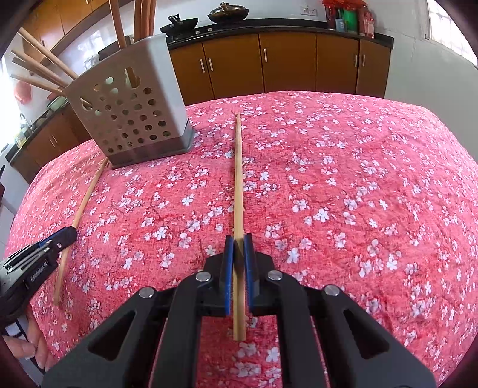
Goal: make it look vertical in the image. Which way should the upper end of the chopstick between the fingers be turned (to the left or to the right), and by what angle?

0 degrees.

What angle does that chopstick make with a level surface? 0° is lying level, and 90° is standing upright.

1 degree.

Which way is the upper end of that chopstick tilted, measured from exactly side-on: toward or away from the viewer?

Away.

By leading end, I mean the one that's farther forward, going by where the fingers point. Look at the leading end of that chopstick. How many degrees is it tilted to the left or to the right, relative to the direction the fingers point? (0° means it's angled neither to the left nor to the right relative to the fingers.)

0 degrees.

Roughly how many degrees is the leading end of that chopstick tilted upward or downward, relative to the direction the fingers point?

35 degrees up.

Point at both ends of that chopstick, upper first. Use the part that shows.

238,113 and 239,341

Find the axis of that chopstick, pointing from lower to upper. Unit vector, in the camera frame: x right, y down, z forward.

[0.00, -0.76, 0.65]

